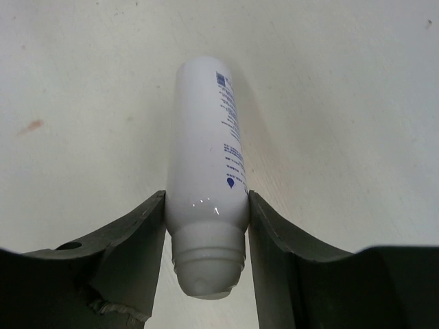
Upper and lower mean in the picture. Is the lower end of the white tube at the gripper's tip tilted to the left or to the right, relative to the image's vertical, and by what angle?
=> 1 degree right
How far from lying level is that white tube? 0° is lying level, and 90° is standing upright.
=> 30 degrees
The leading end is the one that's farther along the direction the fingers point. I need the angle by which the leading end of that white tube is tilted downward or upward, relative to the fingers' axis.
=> 6 degrees up
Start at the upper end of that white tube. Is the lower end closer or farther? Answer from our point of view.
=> closer
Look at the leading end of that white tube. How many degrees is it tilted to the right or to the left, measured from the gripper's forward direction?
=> 3 degrees left
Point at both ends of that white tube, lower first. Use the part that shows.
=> column 209, row 299 and column 203, row 57
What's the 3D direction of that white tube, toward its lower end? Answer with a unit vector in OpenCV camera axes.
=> (0.05, 0.83, -0.56)
